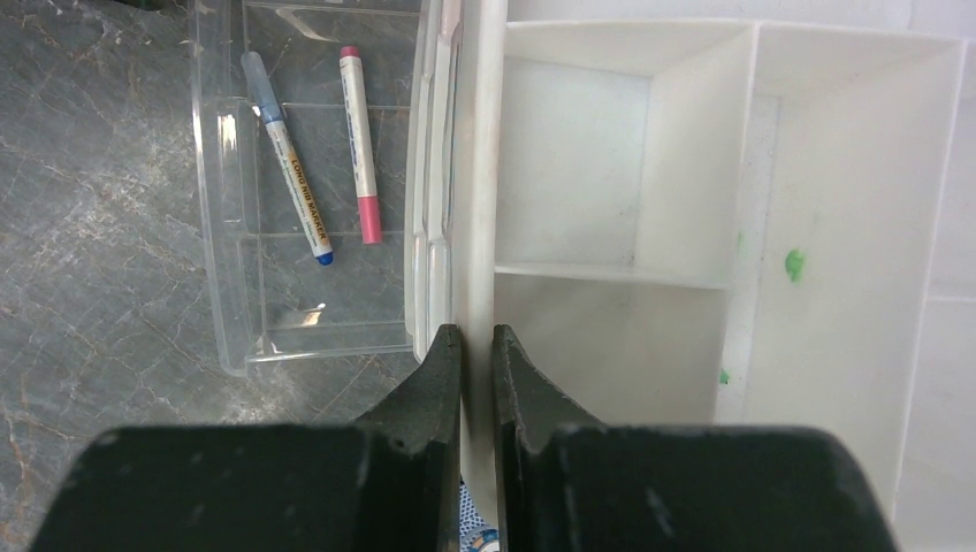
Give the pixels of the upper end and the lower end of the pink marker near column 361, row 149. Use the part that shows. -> column 348, row 46 and column 373, row 243
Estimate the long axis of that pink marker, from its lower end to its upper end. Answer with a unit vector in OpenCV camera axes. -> (-0.10, -0.99, -0.12)
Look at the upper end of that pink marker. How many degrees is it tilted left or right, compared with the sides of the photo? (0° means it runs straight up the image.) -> 7 degrees left.
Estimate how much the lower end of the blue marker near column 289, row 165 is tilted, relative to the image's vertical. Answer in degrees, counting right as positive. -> 21
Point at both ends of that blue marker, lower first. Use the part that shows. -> column 328, row 264 and column 246, row 52
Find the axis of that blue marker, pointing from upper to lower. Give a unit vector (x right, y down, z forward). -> (0.29, 0.93, 0.22)
